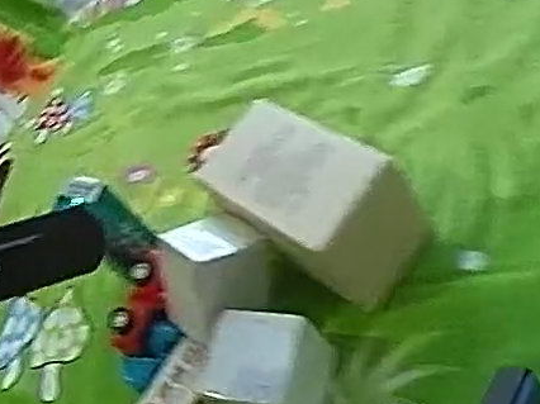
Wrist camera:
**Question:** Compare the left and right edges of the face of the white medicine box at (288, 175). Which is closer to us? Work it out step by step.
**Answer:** Normal (right, down, forward): [-0.52, -0.55, -0.65]
Result: Right

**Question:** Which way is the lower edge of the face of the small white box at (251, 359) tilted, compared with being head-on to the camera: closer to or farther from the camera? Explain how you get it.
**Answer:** Normal (right, down, forward): [-0.47, -0.56, -0.69]
Result: Closer

